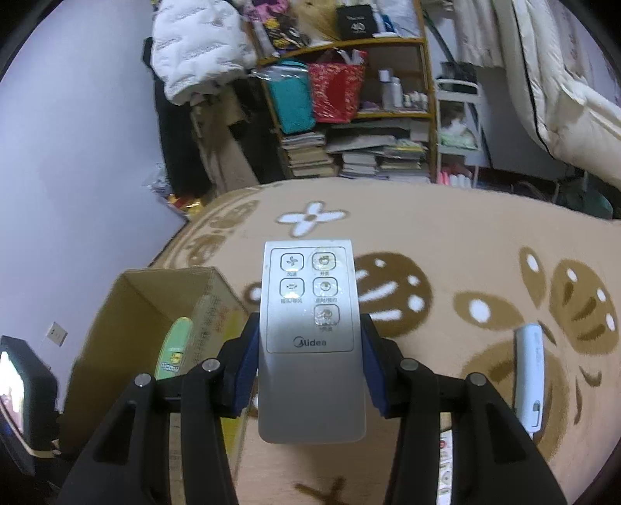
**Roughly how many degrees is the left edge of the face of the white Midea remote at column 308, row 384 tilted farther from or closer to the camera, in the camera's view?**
farther by 4 deg

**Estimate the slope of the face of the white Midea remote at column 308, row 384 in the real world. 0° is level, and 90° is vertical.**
25 deg

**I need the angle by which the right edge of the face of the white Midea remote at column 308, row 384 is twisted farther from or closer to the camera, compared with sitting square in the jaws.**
closer by 4 deg

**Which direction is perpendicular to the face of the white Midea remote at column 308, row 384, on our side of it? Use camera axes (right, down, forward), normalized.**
(-0.06, -0.36, -0.93)

